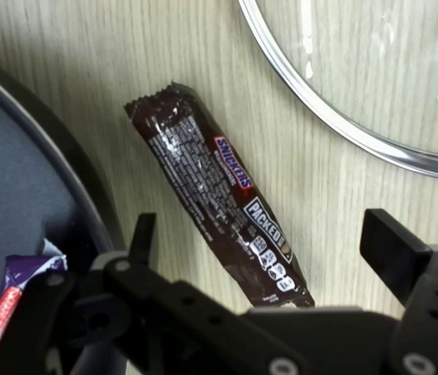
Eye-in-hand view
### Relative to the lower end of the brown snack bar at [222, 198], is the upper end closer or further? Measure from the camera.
Closer.

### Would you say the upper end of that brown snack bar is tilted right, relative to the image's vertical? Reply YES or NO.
NO

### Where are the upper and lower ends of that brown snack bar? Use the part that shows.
[155, 85] and [293, 317]

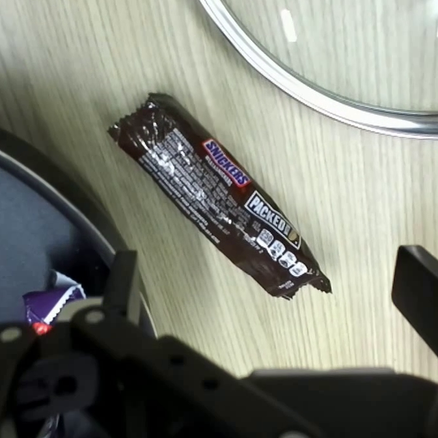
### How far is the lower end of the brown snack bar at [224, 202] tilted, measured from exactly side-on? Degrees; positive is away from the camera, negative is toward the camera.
21

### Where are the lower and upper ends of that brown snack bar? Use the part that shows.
[316, 303] and [134, 103]

